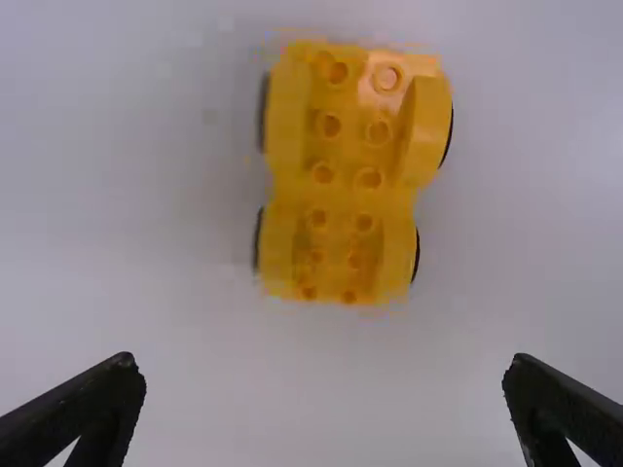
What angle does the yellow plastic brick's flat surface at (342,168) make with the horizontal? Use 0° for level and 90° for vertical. 3 degrees.
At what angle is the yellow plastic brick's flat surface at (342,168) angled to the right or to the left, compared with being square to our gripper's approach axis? 2 degrees right.
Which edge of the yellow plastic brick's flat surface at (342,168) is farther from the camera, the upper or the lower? Lower.
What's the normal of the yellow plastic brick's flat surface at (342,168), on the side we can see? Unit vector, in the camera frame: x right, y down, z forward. x=0.02, y=0.39, z=-0.92
